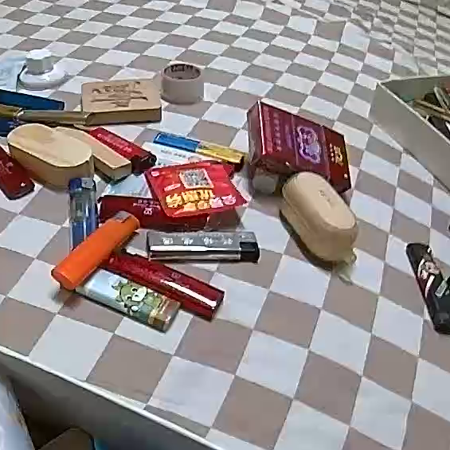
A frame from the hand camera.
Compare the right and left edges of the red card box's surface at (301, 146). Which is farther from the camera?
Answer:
right
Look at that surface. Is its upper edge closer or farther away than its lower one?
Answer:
farther away
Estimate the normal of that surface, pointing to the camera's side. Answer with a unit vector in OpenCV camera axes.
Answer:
[0.44, -0.37, -0.82]
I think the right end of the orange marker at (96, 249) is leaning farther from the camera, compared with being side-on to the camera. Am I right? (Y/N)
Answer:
Y
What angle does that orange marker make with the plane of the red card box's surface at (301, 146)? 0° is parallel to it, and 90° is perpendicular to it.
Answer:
17°
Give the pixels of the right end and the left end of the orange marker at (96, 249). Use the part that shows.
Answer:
(133, 215) and (59, 284)
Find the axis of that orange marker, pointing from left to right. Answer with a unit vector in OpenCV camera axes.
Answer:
[0.40, -0.48, 0.78]
